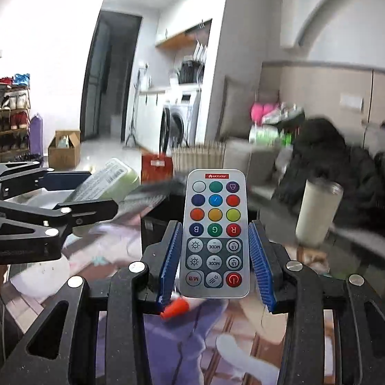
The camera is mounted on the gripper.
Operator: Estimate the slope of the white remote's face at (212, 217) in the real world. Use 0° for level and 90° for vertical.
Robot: 41 deg
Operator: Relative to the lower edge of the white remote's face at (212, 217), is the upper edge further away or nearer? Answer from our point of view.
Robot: Further away
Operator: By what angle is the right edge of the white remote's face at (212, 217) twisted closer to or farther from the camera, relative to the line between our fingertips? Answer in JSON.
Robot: {"direction": "closer", "degrees": 2}
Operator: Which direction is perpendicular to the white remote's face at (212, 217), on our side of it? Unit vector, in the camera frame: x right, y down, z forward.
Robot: [-0.12, -0.48, -0.87]
